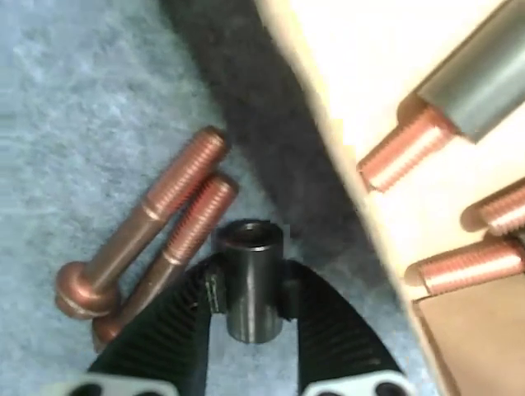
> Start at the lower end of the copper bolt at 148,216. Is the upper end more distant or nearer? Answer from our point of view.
Nearer.
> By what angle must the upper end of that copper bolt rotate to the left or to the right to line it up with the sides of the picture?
Turn it 40 degrees left.
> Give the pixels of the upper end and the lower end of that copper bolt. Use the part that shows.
219,131 and 67,314
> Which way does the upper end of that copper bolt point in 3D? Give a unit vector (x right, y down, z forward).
x=0.65, y=-0.69, z=-0.31
